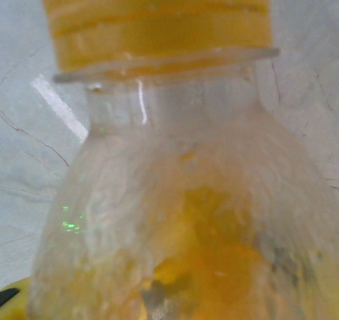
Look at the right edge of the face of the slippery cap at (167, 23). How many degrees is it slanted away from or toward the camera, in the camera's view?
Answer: Toward by 7 degrees
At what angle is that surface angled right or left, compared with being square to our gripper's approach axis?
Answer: Right by 1 degree
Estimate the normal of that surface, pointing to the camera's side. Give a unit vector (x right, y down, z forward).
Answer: [-0.11, 0.33, -0.94]
